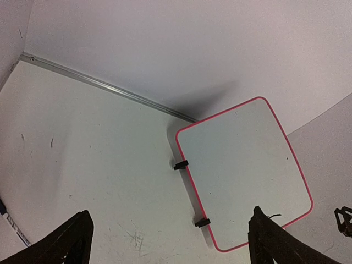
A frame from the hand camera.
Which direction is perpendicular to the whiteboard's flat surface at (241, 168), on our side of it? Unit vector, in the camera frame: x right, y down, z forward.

x=-0.25, y=-0.29, z=-0.92

